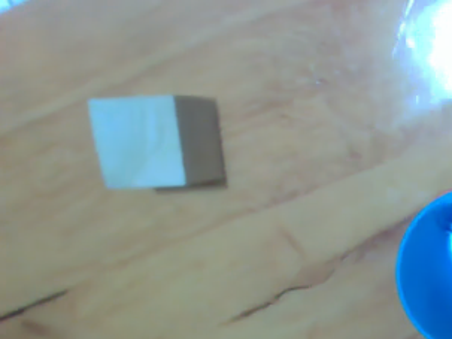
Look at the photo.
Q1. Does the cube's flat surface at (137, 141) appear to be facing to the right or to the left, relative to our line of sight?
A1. to the left

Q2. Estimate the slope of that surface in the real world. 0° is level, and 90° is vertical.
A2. 1 degree

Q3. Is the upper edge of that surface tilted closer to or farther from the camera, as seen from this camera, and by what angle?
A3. closer to the camera by 4 degrees

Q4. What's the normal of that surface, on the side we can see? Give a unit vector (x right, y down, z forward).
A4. [-0.38, 0.09, -0.92]

